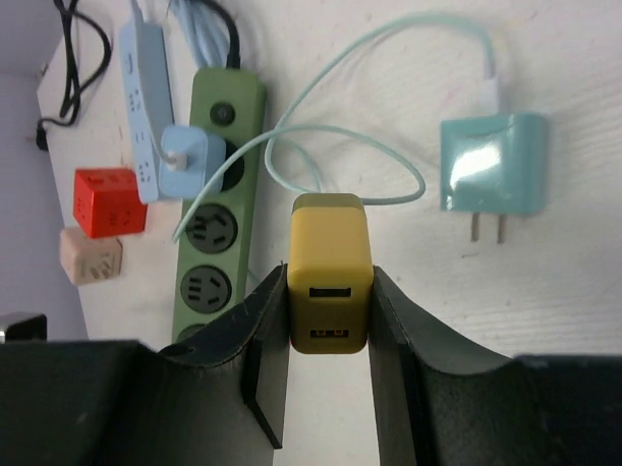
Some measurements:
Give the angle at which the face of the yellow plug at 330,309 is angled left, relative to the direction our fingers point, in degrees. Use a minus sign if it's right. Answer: -1
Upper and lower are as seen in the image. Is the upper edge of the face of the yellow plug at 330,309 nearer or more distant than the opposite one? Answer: nearer
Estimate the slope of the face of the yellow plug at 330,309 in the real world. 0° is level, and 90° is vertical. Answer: 46 degrees
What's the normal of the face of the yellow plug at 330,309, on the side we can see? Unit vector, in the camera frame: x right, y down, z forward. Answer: [-0.03, 0.49, -0.87]
